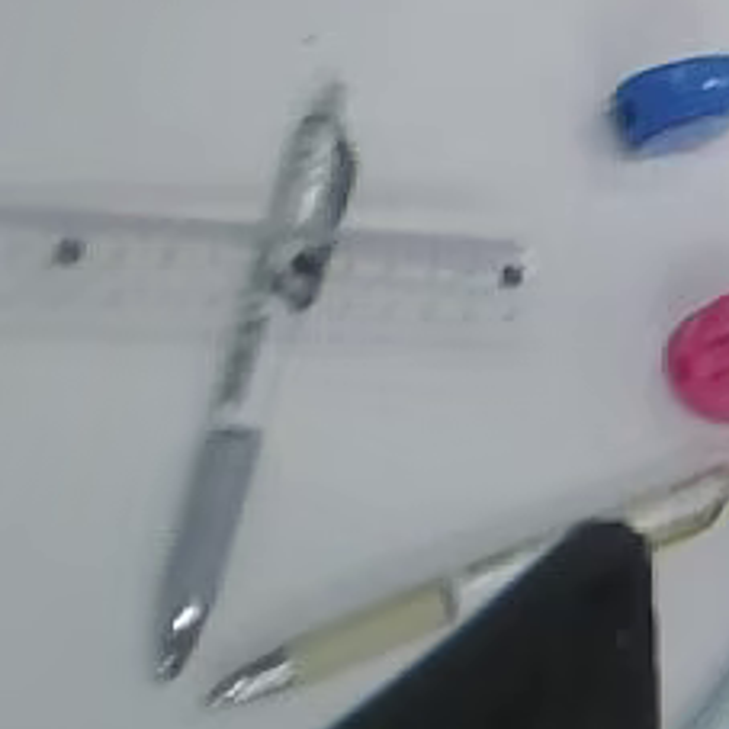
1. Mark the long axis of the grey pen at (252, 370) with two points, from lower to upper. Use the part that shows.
(157, 679) and (339, 85)
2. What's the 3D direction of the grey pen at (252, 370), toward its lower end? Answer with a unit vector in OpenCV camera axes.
x=-0.21, y=0.93, z=-0.31
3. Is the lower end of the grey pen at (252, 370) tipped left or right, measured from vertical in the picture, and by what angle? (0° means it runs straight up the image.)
17 deg left
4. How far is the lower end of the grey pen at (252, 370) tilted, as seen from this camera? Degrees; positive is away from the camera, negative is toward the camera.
-18
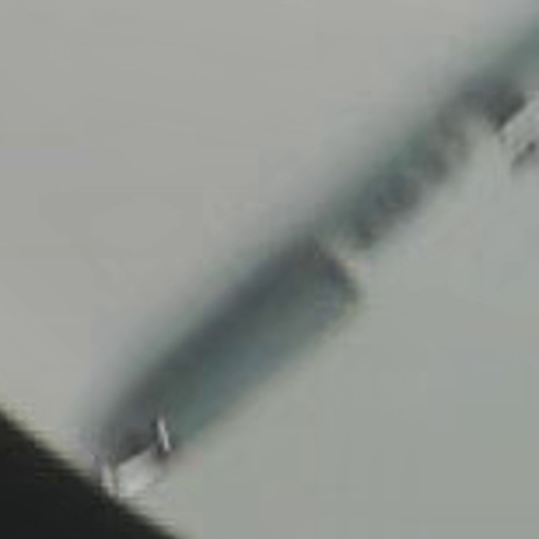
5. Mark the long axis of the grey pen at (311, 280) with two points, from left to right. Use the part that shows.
(94, 475) and (538, 76)
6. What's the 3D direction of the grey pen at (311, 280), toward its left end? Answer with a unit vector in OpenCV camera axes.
x=-0.71, y=0.70, z=-0.06
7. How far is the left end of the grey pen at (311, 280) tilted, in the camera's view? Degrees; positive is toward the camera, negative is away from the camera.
4
